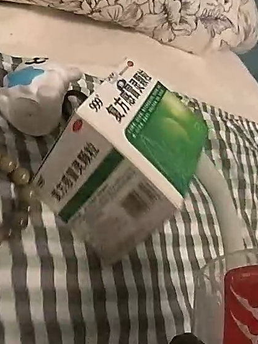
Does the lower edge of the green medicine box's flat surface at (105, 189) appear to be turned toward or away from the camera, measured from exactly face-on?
Away.
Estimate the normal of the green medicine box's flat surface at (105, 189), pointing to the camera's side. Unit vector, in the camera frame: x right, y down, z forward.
(-0.38, 0.51, -0.77)
